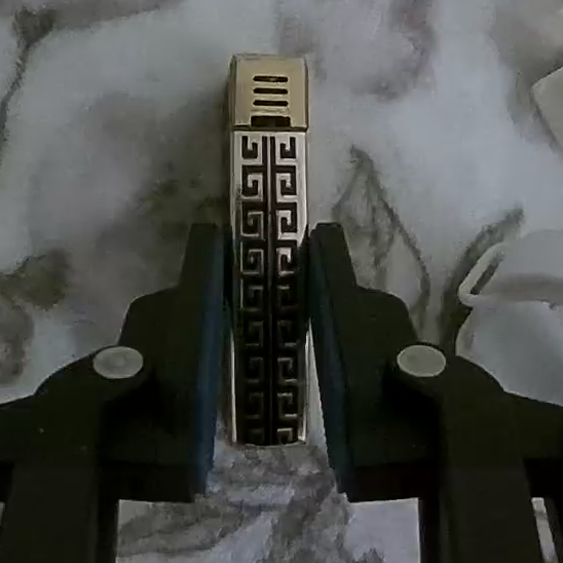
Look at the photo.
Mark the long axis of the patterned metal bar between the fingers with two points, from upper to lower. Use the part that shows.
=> [266, 54] and [271, 444]
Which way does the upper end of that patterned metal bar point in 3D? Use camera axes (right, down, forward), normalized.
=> [-0.01, -1.00, -0.04]
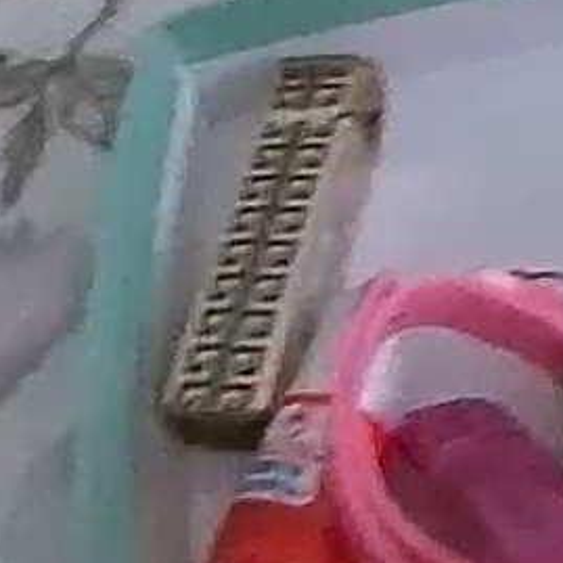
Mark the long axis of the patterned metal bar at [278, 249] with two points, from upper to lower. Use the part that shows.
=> [354, 55] and [208, 446]
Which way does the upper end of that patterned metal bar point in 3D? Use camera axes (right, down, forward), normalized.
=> [0.30, -0.83, 0.47]
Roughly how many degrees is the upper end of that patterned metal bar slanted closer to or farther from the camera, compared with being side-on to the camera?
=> farther from the camera by 30°
